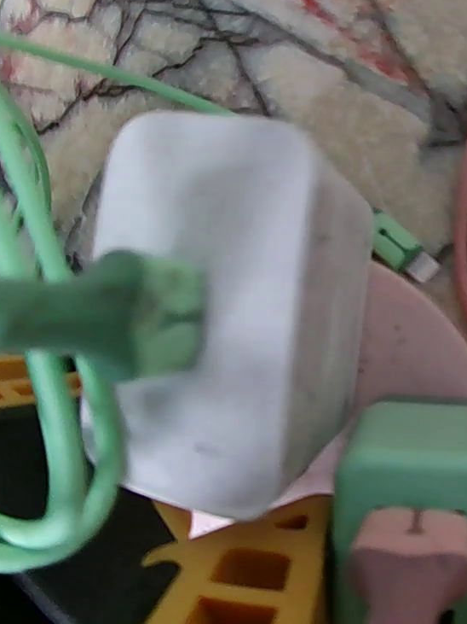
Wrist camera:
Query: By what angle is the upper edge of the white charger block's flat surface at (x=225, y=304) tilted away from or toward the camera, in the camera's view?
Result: toward the camera by 1 degree
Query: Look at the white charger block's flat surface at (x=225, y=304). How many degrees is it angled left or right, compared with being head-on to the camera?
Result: left by 20 degrees
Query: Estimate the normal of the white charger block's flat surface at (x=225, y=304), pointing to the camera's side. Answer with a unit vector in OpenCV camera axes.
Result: [-0.33, 0.02, -0.94]
